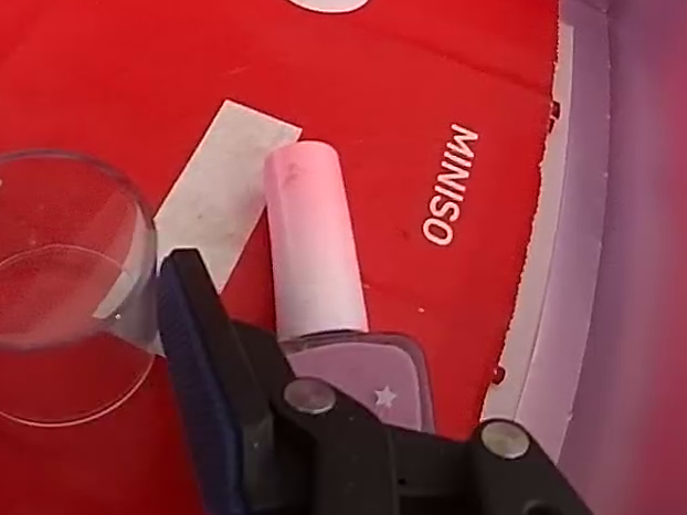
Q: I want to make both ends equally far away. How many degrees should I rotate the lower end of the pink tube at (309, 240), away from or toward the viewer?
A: Turn it 27° away from the viewer.
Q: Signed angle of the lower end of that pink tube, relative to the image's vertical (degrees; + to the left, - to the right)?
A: -7
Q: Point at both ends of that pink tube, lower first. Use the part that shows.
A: (320, 338) and (295, 142)
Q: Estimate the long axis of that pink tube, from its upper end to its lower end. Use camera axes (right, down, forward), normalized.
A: [0.15, 0.90, -0.41]
